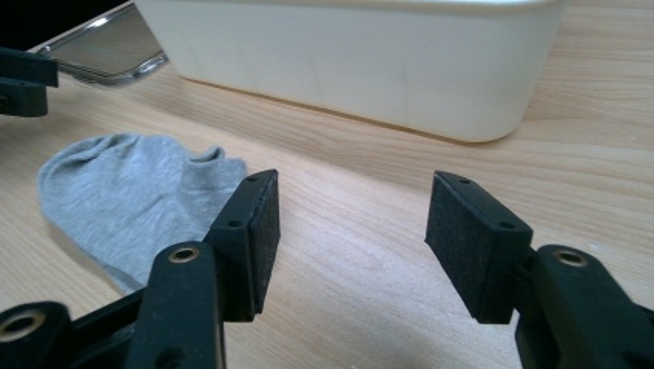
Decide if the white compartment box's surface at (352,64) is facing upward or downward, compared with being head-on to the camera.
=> down
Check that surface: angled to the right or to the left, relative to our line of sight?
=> left
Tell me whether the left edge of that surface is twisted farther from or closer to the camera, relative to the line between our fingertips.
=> farther
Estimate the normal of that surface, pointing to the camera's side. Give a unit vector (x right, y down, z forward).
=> [-0.51, 0.72, -0.47]
